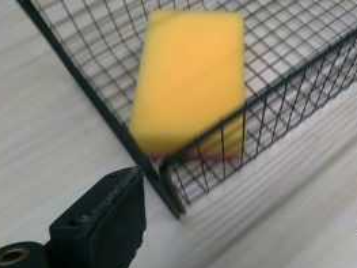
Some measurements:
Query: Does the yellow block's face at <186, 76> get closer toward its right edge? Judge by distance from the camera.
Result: yep
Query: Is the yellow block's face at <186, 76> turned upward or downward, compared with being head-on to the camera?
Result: up
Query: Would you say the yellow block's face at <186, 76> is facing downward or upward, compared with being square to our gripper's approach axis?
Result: up
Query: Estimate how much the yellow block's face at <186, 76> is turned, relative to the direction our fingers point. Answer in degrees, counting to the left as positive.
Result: -1
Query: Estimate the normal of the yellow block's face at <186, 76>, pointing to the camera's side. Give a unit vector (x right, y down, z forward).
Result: [-0.15, -0.50, -0.85]
